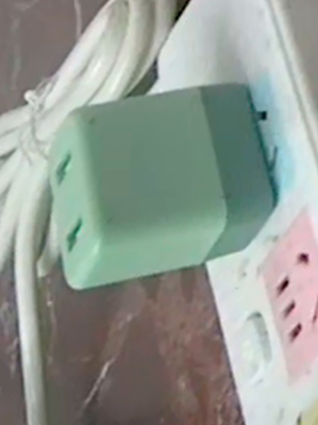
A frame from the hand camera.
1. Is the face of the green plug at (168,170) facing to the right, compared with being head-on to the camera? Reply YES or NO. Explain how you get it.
Normal (right, down, forward): x=0.27, y=-0.42, z=-0.87
Result: YES
